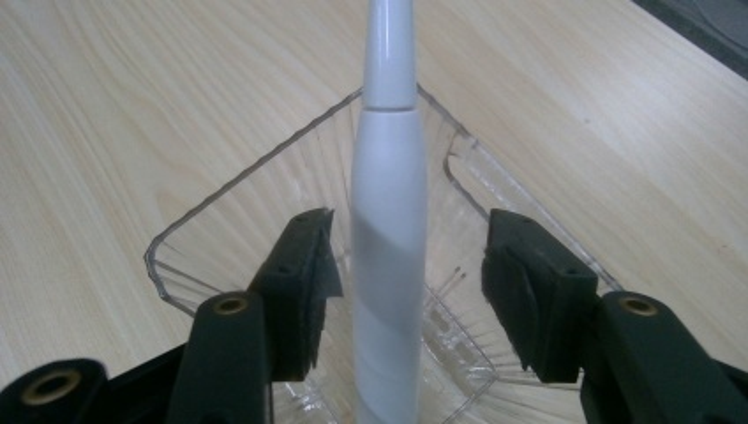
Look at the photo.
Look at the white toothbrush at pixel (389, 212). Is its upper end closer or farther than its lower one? closer
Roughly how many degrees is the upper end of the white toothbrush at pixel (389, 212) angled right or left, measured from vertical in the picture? 0°
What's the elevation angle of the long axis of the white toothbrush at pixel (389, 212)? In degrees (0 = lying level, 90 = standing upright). 39°
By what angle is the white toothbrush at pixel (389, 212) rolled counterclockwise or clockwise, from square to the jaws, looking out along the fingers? counterclockwise by 1°
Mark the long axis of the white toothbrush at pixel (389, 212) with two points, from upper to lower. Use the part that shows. (389, 0) and (389, 423)
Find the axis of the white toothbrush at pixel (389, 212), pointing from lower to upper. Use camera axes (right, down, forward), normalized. x=-0.01, y=-0.96, z=-0.29
